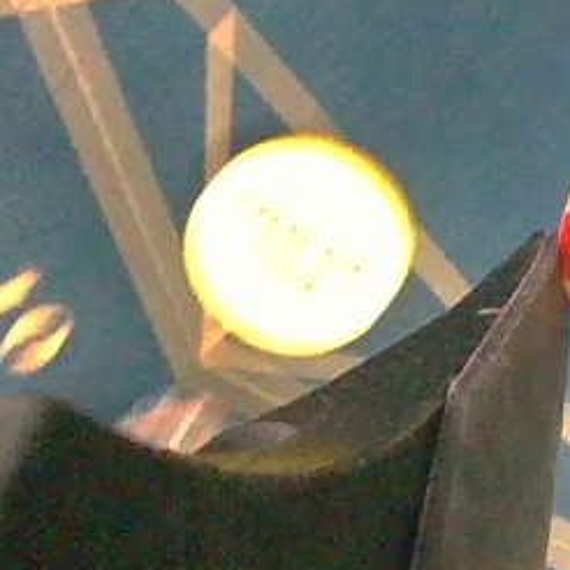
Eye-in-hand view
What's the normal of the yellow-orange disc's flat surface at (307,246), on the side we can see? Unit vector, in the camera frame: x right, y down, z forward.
x=-0.39, y=0.40, z=-0.83
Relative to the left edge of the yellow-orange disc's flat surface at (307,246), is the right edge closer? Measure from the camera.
yes
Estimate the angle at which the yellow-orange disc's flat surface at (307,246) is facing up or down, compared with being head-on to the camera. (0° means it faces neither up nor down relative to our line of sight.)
24 deg down
